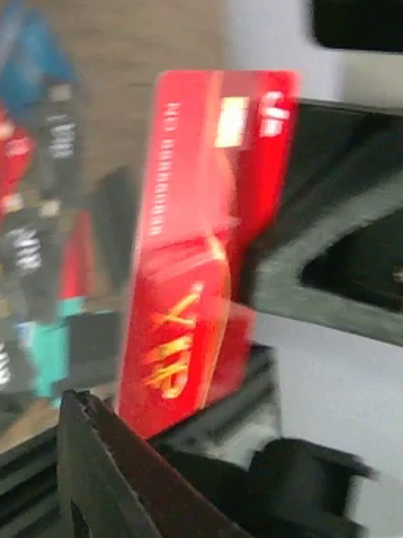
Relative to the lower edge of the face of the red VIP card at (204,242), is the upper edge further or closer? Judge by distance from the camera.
closer

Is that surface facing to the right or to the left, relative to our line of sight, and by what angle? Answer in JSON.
{"direction": "right", "degrees": 55}

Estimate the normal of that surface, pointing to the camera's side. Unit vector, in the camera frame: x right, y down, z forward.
(0.77, 0.32, -0.54)

